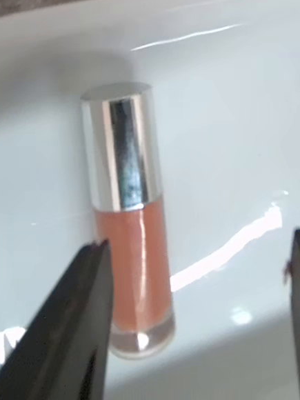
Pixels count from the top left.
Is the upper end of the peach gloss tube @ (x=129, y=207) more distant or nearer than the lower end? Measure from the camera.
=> nearer
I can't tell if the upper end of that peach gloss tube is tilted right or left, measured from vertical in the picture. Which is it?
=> left
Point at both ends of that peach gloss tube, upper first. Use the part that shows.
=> (x=111, y=84) and (x=151, y=354)
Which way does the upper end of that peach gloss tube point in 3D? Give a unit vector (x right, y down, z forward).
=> (-0.18, -0.92, -0.36)
